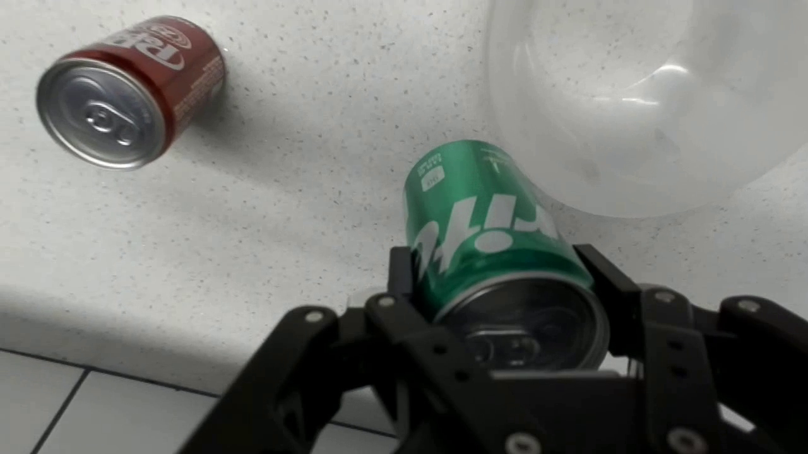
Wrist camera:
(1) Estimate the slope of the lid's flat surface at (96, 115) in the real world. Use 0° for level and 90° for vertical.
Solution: 5°
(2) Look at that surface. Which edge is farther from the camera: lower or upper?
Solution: lower
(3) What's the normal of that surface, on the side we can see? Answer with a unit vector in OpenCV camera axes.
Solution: [0.10, 0.51, -0.85]
